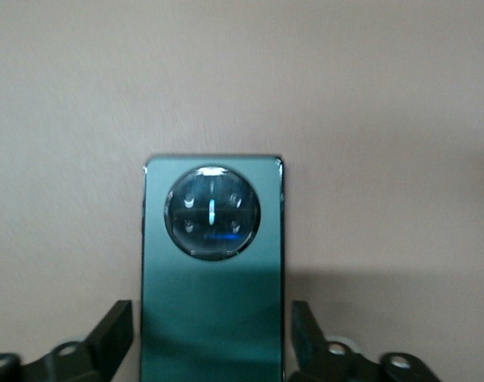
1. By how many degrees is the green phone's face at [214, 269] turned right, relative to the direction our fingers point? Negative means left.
1
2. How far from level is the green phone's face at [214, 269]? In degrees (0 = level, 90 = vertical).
5°.
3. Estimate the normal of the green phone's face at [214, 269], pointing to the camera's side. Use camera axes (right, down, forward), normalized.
x=0.04, y=-0.17, z=-0.99
